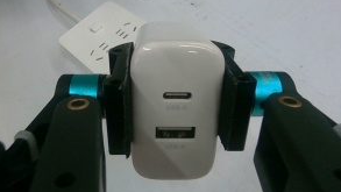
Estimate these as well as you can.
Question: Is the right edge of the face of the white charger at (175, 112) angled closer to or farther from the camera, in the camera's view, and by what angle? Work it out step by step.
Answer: Normal (right, down, forward): x=0.05, y=0.37, z=-0.93
Result: 4° farther from the camera

